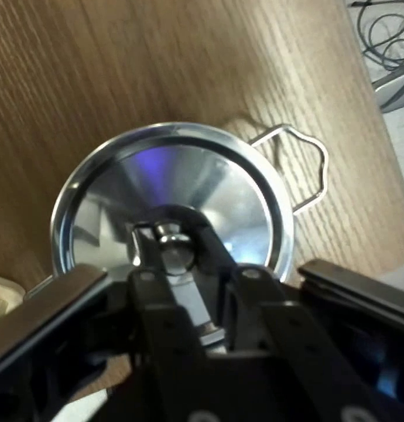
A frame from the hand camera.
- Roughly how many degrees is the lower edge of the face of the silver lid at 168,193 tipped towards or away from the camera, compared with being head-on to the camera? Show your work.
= Normal (right, down, forward): [0.19, 0.25, -0.95]
Result: 12 deg away from the camera
